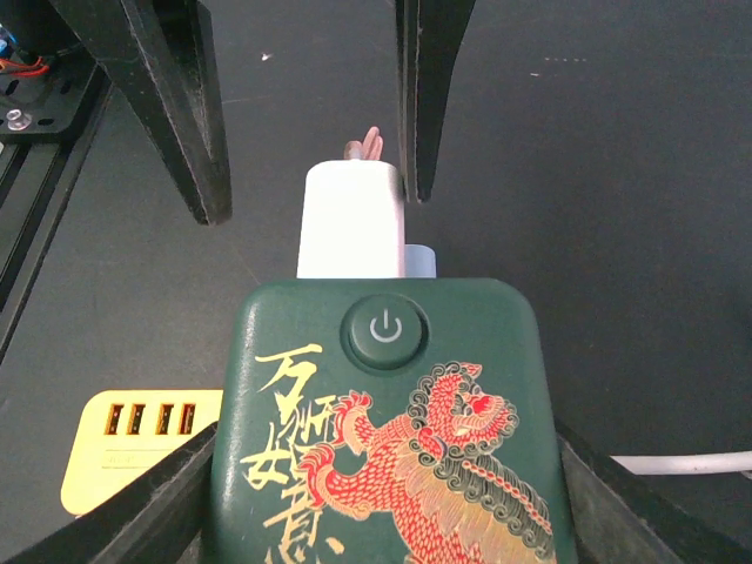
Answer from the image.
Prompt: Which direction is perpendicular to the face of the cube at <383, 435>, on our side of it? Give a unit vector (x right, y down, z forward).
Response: [0.00, -0.50, -0.87]

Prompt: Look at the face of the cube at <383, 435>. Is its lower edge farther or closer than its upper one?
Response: Closer

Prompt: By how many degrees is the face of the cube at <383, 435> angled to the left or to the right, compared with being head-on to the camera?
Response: To the right by 1 degree

